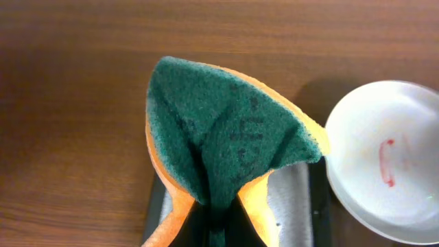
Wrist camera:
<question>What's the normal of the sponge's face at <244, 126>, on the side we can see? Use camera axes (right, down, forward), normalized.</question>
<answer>[-0.07, -0.03, -1.00]</answer>
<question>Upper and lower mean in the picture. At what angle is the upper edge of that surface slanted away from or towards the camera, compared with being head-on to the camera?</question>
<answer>Away by 1 degree</answer>
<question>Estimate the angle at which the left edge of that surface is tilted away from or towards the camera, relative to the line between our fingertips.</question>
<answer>Away by 4 degrees</answer>
